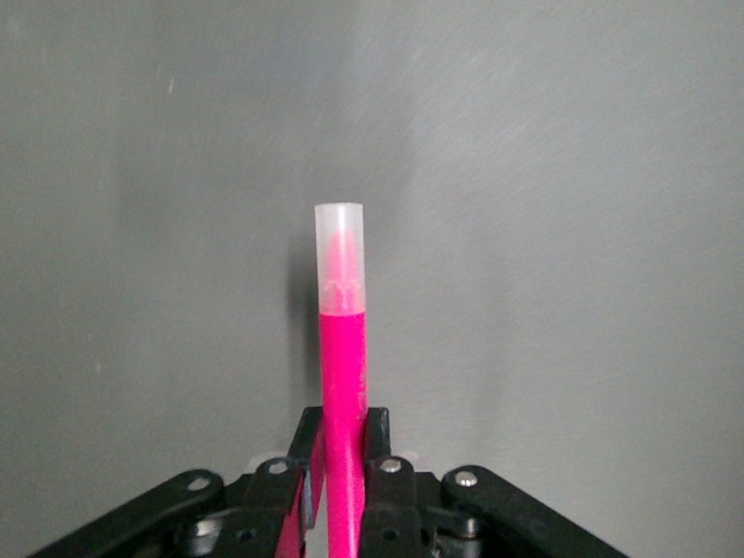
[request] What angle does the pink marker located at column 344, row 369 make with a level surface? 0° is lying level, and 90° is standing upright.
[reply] 3 degrees
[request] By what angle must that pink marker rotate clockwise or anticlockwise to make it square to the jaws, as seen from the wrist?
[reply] 0 degrees
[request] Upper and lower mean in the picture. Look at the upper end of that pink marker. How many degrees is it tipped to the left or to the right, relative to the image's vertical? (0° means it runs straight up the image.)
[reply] 1 degree to the left
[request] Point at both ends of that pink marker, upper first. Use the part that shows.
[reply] column 341, row 203 and column 348, row 557
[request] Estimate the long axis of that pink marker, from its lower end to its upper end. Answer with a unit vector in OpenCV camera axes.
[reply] [-0.02, -1.00, -0.01]
